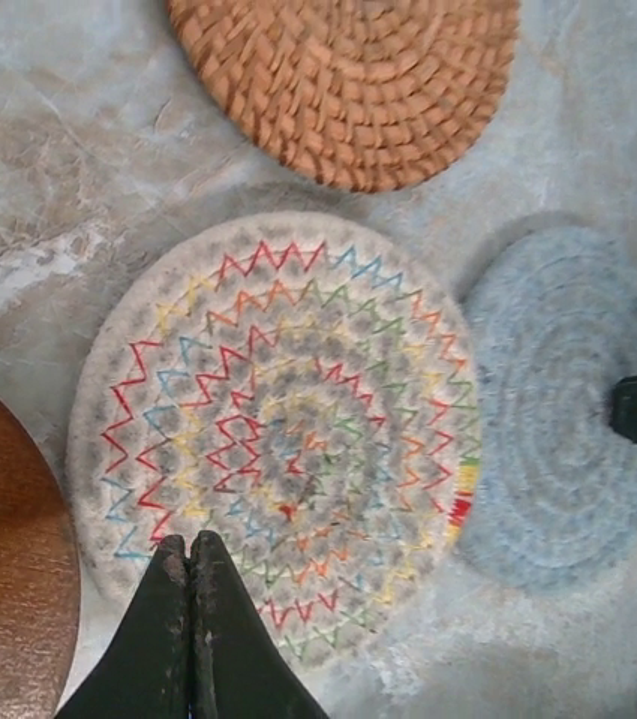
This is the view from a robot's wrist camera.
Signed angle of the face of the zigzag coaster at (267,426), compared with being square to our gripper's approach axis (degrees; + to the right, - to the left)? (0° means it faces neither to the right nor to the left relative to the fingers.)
24
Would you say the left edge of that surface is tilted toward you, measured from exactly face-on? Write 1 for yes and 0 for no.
1
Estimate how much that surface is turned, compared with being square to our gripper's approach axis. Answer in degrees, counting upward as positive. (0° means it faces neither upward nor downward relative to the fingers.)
24
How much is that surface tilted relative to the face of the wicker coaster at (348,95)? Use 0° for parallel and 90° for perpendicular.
3°
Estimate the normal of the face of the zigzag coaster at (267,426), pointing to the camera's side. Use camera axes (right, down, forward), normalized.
(0.57, 0.05, -0.82)
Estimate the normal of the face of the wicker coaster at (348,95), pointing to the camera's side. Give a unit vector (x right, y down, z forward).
(0.60, 0.01, -0.80)
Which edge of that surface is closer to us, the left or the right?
The left edge
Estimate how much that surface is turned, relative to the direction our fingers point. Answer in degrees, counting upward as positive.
27
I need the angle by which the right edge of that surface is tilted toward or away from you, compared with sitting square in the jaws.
24° away from me
